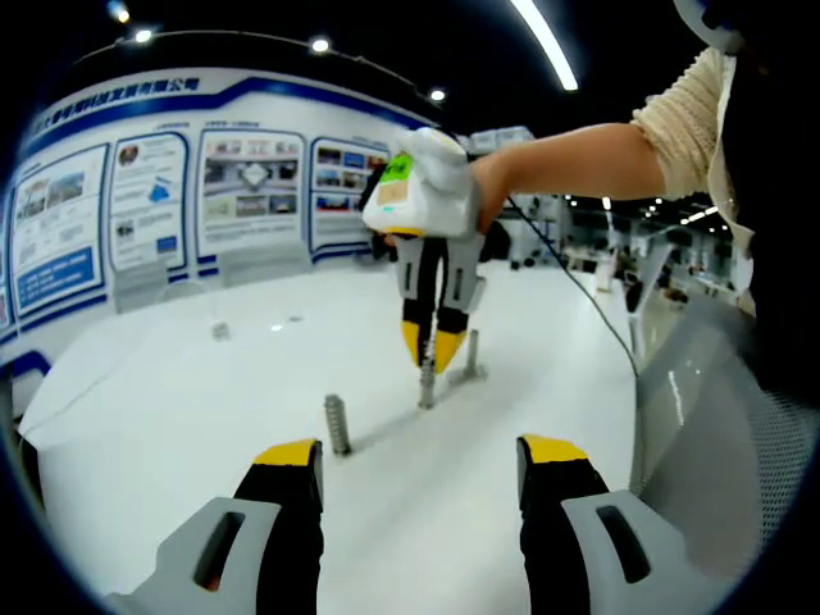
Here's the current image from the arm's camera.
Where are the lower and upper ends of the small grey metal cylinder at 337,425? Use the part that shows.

342,455 and 333,394

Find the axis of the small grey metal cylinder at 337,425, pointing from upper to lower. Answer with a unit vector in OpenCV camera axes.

[-0.02, 0.96, 0.27]

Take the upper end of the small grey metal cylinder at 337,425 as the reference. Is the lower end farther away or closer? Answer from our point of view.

farther away

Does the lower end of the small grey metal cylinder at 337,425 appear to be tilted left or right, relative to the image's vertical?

right

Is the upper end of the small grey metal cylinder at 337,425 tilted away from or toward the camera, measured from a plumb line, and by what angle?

0°

